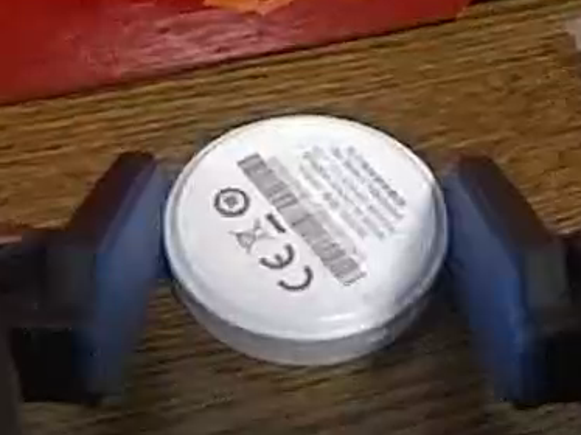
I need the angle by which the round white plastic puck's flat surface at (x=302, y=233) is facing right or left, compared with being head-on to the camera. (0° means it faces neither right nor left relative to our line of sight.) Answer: 2° left.
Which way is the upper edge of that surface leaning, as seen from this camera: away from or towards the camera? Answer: Away.
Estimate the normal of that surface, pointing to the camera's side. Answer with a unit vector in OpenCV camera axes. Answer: [-0.03, -0.38, -0.93]
